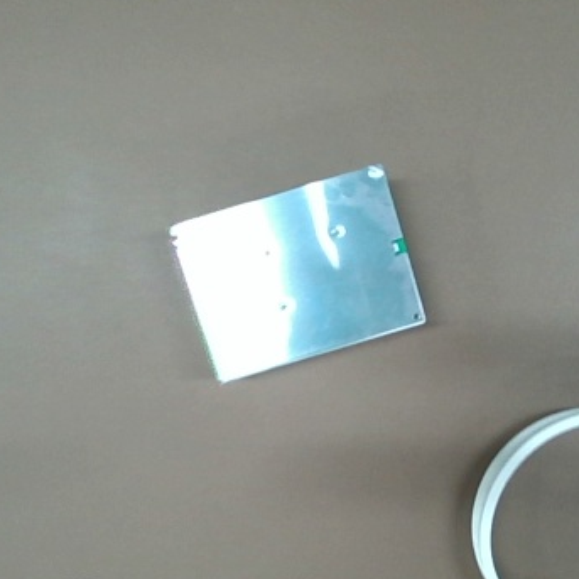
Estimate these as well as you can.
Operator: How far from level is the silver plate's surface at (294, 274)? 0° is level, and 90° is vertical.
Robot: 1 degree
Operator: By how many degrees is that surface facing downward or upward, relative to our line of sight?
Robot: Up by 1 degree
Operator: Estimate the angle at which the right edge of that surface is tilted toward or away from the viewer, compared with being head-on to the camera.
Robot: Toward by 3 degrees
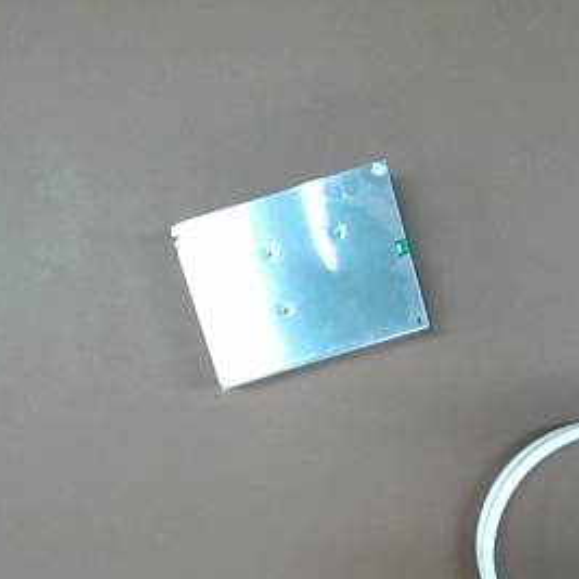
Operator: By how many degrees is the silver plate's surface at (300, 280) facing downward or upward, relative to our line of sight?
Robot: Up by 3 degrees
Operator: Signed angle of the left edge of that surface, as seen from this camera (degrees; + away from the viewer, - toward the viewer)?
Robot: 2
